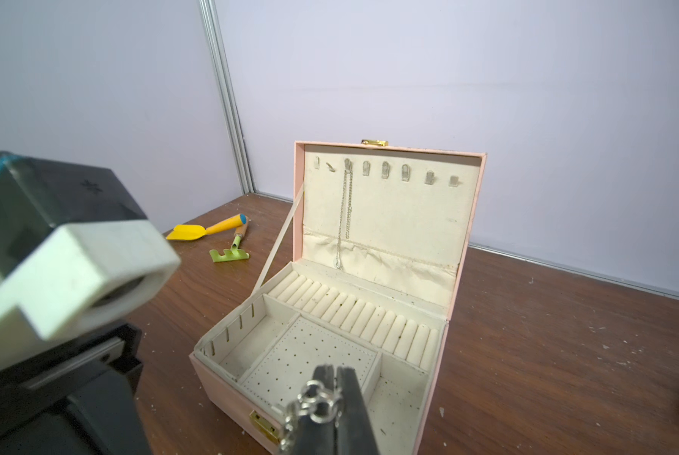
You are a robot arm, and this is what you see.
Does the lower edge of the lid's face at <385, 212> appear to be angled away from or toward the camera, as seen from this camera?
Away from the camera
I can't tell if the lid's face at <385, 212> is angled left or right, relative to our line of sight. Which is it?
Left
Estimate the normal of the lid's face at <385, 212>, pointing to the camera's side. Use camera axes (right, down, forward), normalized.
[-0.48, 0.29, -0.83]
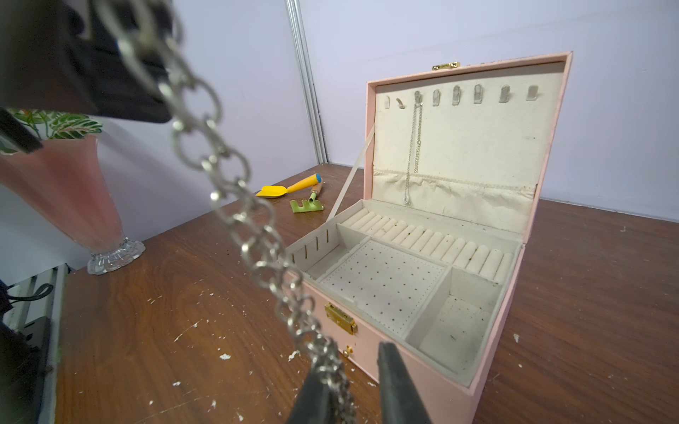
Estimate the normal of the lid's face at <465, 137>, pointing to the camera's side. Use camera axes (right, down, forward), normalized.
[-0.69, 0.28, -0.67]
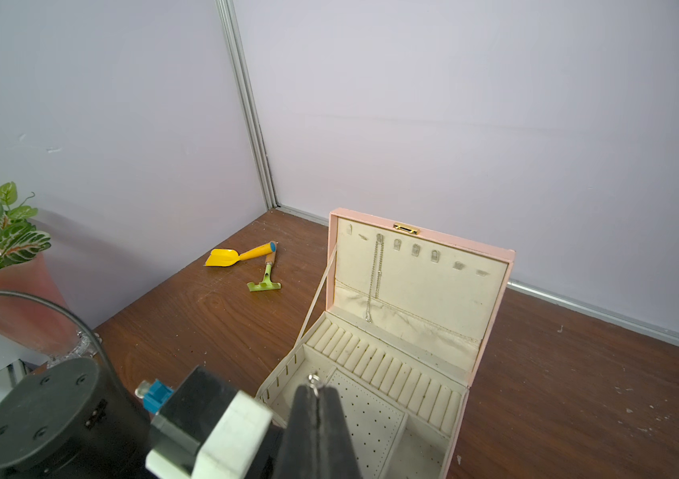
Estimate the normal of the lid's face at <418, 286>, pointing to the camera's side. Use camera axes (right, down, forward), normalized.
[-0.52, 0.38, -0.77]
